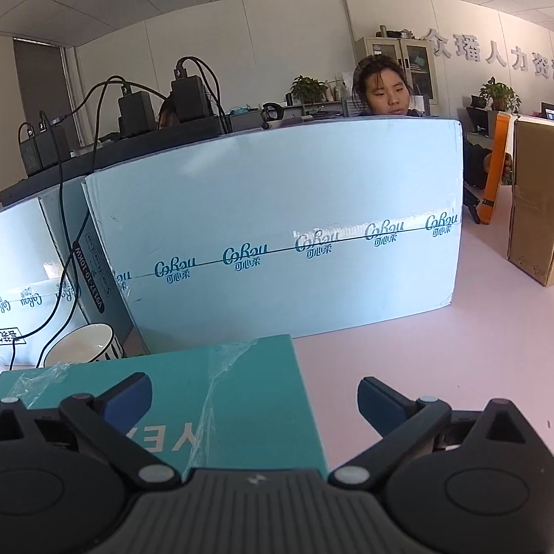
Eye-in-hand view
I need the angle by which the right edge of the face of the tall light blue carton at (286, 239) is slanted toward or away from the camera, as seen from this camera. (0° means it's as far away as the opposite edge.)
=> 8° away
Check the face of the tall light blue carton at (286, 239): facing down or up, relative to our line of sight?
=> down
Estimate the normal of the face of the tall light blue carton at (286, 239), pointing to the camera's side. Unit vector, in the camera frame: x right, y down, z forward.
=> (0.10, 0.44, -0.89)
